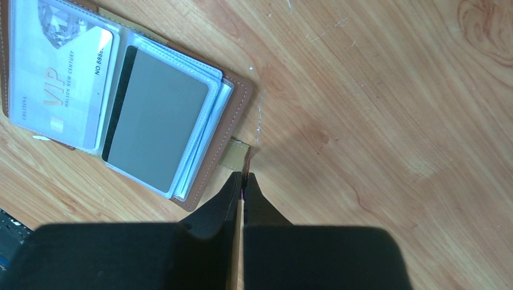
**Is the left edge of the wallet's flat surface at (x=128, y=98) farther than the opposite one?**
yes

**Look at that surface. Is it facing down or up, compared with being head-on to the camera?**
down

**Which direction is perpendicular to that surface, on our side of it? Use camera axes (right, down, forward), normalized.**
[-0.12, 0.40, -0.91]

